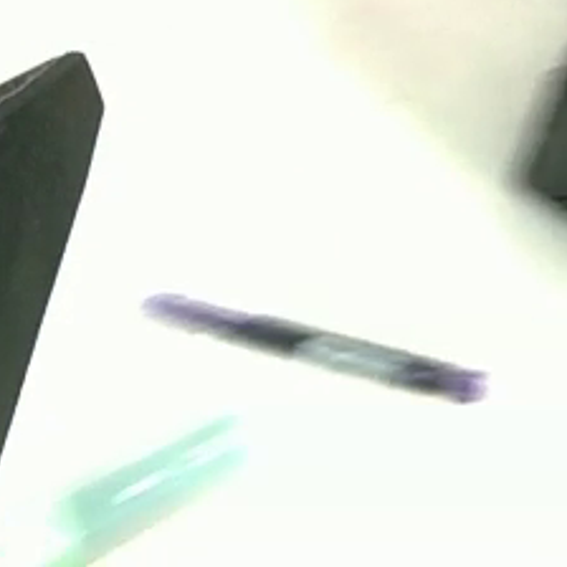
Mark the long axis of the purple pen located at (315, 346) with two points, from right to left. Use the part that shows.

(485, 390) and (145, 301)

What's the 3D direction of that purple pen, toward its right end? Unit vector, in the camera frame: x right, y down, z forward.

[0.95, 0.25, -0.16]

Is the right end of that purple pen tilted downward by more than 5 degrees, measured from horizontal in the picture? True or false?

True.

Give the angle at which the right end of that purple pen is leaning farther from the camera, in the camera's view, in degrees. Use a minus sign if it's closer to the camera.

-7

